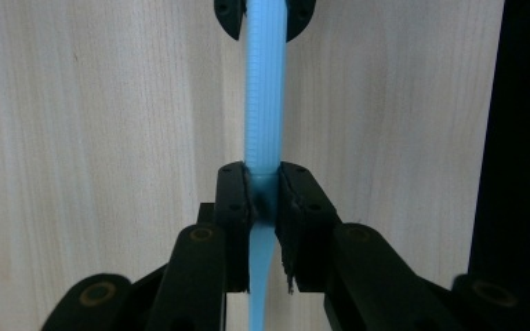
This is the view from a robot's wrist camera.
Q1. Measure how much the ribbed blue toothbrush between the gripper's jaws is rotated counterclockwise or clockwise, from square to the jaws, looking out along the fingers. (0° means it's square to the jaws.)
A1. 0 degrees.

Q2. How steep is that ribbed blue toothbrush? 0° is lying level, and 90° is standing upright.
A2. 4 degrees.

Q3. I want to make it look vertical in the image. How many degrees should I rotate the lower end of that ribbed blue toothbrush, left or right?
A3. Turn it 1 degree right.

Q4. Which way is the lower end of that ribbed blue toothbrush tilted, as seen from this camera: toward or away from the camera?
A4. Away.

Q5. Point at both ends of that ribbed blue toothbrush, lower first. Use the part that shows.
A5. (x=260, y=330) and (x=266, y=0)

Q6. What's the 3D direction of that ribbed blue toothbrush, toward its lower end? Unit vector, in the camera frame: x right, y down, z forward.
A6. [-0.02, 0.97, 0.26]

